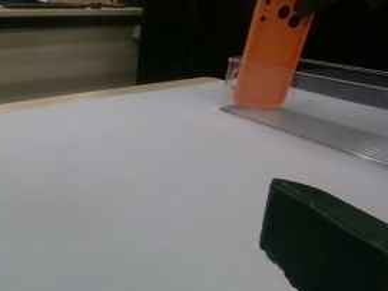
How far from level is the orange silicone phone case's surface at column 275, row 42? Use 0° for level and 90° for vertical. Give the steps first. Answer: Normal (right, down, forward): [-0.04, 0.26, -0.97]
Up: [0.19, -0.89, -0.42]
Result: 80 degrees
